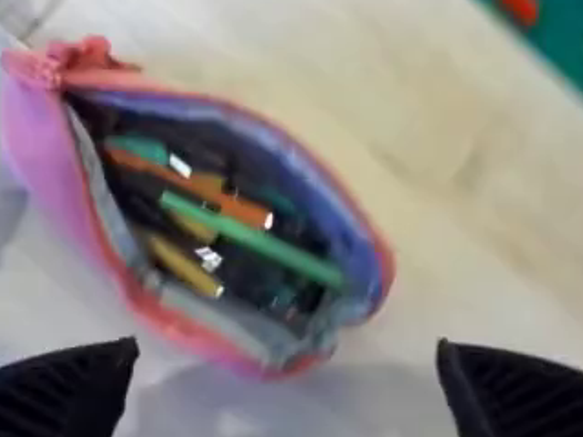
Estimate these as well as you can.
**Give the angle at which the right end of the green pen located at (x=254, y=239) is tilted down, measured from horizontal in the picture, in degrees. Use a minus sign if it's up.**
25

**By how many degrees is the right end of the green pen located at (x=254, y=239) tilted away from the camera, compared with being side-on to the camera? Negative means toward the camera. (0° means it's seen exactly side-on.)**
8

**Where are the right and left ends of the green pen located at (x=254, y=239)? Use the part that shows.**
(x=345, y=282) and (x=162, y=196)

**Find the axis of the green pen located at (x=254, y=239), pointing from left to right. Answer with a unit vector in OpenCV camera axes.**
x=0.89, y=0.43, z=0.16

